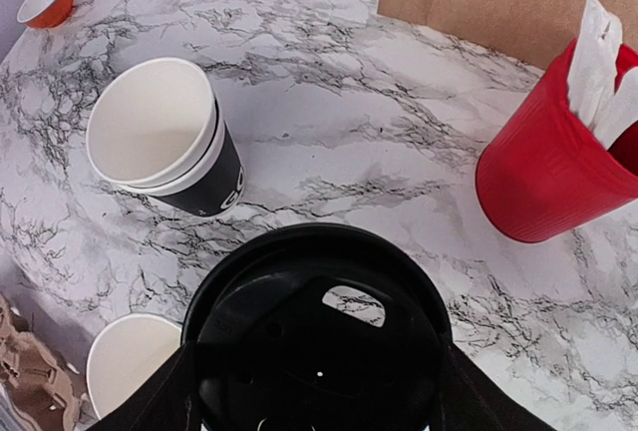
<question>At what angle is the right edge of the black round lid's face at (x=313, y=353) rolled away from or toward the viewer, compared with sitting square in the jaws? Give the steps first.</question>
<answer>Normal (right, down, forward): [-0.02, -0.09, -1.00]
Line between the fingertips: [1.00, -0.01, 0.02]
Result: Toward the viewer by 3°.</answer>
